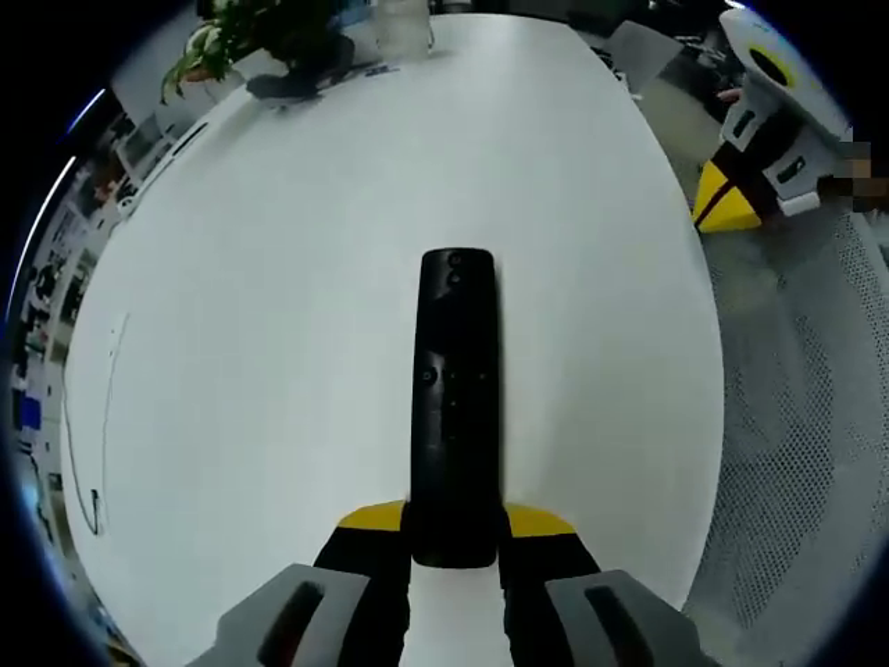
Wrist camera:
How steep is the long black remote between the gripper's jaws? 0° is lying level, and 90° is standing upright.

0°.

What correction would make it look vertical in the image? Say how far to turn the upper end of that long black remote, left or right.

Turn it left by 2°.

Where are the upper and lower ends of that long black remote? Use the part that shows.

(460, 248) and (451, 567)

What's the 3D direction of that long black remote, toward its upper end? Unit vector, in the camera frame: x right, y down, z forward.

(0.04, -0.94, 0.34)

